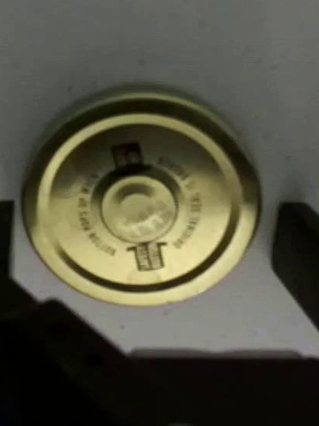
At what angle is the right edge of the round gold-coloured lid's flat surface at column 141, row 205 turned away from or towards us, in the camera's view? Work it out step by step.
Normal (right, down, forward): x=0.08, y=0.37, z=-0.93
Result: 3 degrees away
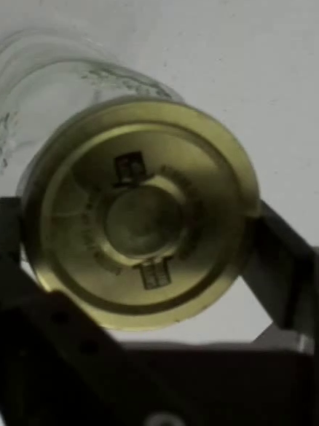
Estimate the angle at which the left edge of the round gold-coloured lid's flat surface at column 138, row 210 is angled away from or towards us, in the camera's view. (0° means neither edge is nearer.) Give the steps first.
Normal (right, down, forward): x=0.26, y=0.27, z=-0.93
Result: 14 degrees towards
